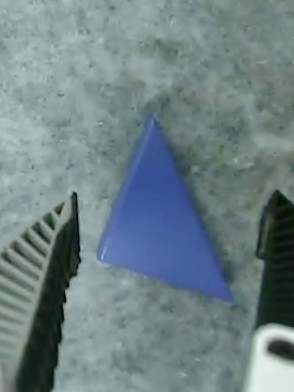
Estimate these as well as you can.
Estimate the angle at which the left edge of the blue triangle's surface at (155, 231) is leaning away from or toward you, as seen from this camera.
Toward by 3°
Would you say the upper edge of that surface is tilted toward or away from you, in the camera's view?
Toward
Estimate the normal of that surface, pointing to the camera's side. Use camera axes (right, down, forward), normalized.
[0.03, 0.27, -0.96]
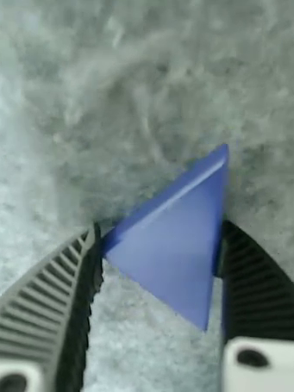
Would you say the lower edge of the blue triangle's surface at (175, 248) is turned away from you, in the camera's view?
Yes
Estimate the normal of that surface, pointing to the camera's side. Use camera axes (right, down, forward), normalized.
[-0.04, 0.52, -0.86]
